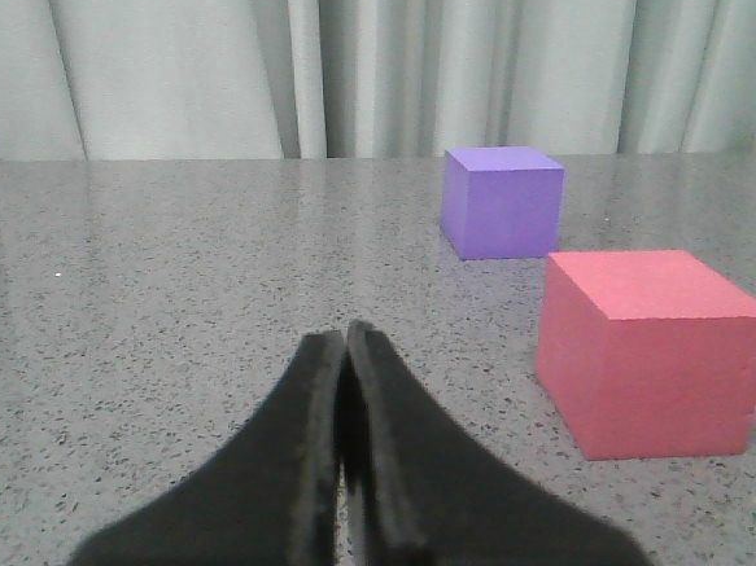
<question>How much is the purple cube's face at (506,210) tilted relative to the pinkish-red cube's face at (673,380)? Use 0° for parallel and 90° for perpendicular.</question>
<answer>3 degrees</answer>
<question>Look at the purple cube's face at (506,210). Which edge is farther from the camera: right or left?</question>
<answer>right</answer>
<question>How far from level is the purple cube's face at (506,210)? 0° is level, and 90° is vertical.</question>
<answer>90 degrees</answer>
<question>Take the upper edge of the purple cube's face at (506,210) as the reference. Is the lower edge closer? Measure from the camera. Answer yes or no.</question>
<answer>no</answer>
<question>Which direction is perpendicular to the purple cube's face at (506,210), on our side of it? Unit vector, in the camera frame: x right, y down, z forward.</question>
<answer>x=0.13, y=0.44, z=-0.89</answer>
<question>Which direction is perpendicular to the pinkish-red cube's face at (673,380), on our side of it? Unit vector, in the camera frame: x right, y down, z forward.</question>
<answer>x=0.08, y=0.43, z=-0.90</answer>
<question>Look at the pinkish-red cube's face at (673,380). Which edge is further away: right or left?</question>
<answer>right</answer>
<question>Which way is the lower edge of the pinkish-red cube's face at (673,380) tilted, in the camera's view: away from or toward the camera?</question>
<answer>away</answer>
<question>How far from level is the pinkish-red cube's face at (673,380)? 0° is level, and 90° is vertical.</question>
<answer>90 degrees</answer>
